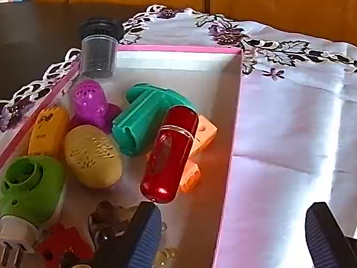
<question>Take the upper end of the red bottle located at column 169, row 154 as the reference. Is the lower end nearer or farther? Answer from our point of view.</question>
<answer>nearer</answer>
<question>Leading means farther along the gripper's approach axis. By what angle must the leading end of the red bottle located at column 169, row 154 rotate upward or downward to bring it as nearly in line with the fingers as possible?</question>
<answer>turn it down by 43 deg</answer>
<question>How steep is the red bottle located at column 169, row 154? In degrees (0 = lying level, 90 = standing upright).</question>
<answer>19 deg</answer>
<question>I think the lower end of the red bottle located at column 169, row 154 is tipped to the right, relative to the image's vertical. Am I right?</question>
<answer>nope</answer>
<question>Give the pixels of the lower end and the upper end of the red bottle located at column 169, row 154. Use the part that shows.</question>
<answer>column 155, row 202 and column 184, row 105</answer>
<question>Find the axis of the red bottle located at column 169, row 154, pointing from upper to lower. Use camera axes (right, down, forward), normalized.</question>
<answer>(-0.26, 0.85, -0.46)</answer>
